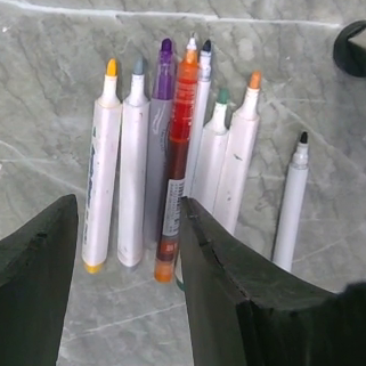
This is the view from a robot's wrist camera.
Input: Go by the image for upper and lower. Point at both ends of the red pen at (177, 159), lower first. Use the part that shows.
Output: (164, 282) and (190, 35)
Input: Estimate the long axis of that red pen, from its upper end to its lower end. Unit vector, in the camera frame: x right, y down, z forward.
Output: (-0.10, 0.90, 0.41)
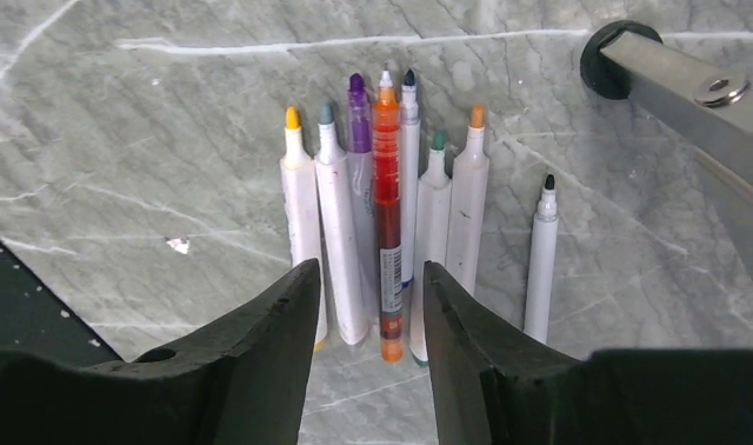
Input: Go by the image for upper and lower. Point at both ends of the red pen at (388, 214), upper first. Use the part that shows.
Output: (382, 66) and (393, 362)
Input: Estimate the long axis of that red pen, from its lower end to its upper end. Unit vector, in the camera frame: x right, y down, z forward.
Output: (-0.05, -0.88, -0.48)
